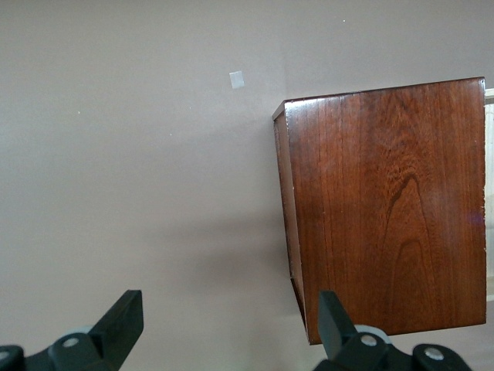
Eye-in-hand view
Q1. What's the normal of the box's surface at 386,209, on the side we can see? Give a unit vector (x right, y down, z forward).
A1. (0.00, 0.13, -0.99)

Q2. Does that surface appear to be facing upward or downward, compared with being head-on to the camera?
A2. Down

